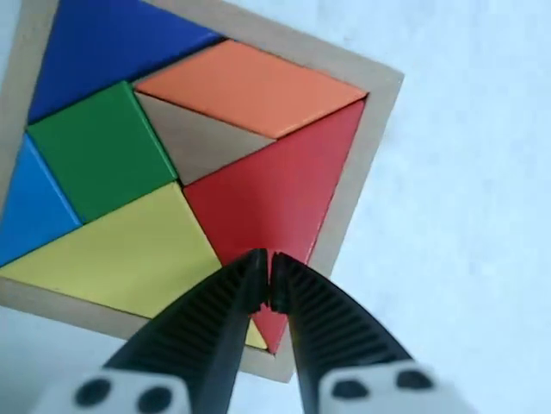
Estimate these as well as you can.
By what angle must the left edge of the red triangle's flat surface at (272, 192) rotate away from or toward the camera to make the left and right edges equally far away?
turn it 4° away from the camera
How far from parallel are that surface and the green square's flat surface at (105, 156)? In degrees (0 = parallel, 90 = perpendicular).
1°
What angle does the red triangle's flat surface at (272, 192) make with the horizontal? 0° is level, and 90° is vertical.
3°
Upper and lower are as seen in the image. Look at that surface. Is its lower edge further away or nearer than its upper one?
further away
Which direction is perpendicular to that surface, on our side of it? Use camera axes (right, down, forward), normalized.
x=0.07, y=0.20, z=-0.98
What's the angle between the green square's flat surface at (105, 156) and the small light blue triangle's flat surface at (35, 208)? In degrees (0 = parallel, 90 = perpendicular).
2°
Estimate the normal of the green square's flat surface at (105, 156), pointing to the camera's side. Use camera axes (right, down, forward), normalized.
x=0.06, y=0.20, z=-0.98
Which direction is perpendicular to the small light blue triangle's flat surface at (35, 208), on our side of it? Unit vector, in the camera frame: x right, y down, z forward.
x=0.04, y=0.19, z=-0.98
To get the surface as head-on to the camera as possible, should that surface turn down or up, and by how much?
turn it 12° up
